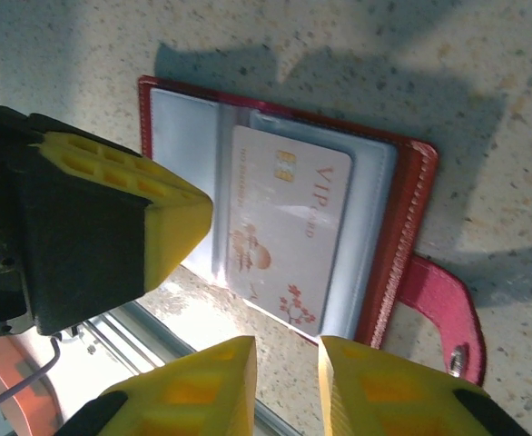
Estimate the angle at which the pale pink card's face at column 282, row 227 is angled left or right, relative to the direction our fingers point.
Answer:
36° left
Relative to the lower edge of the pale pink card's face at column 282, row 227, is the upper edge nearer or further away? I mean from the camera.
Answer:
nearer
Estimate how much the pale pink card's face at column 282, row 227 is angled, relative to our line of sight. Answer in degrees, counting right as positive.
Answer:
-38
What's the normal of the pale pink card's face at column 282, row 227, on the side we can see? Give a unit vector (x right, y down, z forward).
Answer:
(-0.62, 0.30, -0.72)
